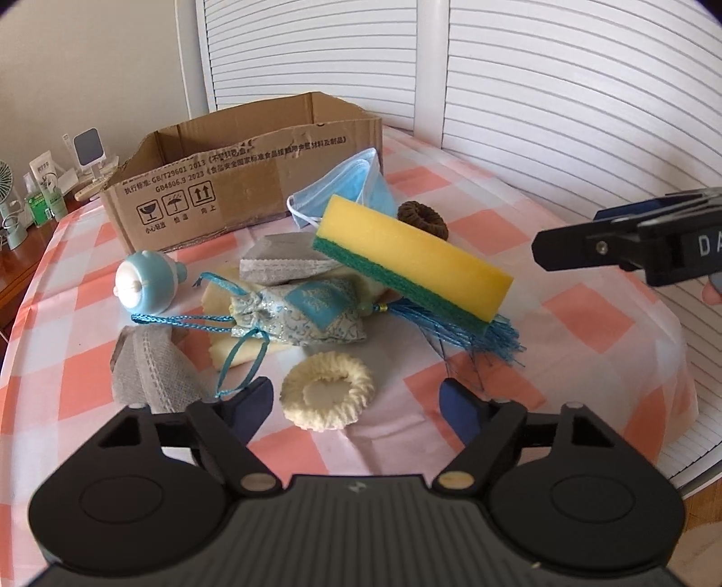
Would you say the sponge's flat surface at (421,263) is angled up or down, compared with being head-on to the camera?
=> down
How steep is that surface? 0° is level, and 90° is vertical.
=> 61 degrees
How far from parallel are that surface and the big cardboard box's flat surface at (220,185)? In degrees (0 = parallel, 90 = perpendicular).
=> 47 degrees
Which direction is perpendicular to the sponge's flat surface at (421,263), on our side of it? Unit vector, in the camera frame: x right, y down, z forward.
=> (-0.26, 0.23, -0.94)
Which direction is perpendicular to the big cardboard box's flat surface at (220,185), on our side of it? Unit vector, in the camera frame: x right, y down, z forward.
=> (0.38, 0.63, -0.67)
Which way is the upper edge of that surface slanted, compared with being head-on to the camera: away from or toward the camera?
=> toward
